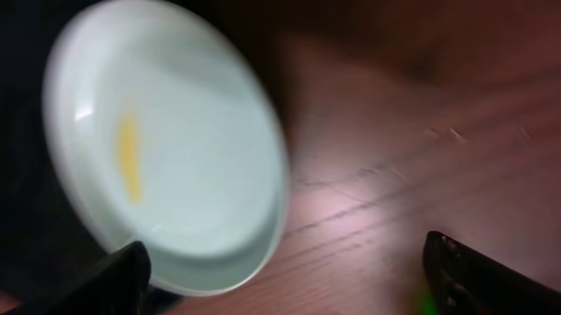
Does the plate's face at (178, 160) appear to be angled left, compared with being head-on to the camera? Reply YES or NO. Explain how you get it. Normal (right, down, forward): (-0.20, 0.32, -0.92)
Result: YES
